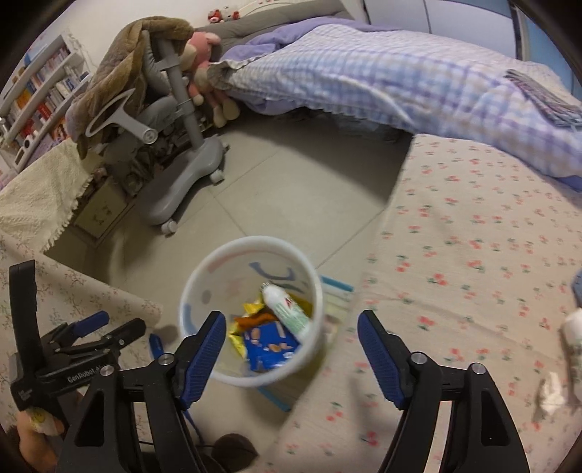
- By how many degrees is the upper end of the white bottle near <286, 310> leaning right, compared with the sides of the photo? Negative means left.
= -40
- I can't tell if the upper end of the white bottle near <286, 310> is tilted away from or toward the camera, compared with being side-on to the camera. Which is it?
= Away
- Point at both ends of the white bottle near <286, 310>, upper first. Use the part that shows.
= <264, 283> and <309, 337>
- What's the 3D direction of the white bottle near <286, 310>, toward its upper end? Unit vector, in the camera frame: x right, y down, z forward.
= (-0.63, -0.67, 0.38)
